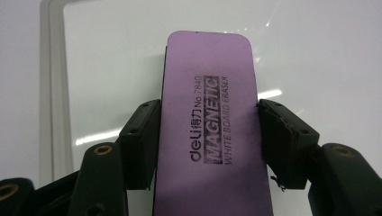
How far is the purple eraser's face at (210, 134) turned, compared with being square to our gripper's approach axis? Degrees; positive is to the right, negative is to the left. 4
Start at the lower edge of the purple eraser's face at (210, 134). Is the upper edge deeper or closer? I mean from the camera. Deeper.
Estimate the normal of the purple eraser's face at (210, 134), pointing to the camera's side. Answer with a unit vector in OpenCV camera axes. [0.06, -0.39, -0.92]
